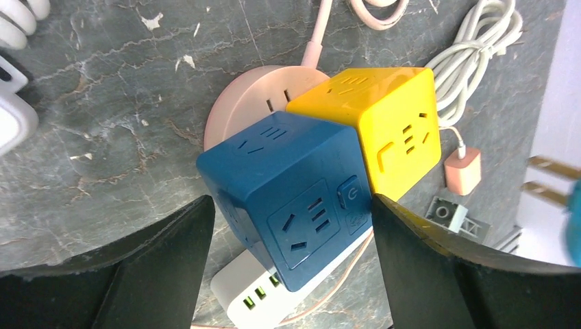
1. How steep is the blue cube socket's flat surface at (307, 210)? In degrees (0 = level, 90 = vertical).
3 deg
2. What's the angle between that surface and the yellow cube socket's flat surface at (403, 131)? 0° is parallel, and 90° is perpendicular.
3 deg
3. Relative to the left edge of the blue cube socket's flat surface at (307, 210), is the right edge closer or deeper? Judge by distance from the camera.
Deeper
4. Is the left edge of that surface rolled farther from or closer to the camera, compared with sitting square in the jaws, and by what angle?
Closer by 32 deg
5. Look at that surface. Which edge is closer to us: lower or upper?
Upper
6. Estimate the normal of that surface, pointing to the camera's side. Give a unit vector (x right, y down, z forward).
[0.51, 0.23, -0.82]
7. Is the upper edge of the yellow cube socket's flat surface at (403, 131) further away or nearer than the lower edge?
Nearer
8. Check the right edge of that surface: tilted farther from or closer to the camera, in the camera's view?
Farther
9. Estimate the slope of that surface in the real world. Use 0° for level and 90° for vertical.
1 deg
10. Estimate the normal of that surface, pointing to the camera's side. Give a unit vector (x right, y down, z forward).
[0.56, 0.23, -0.80]
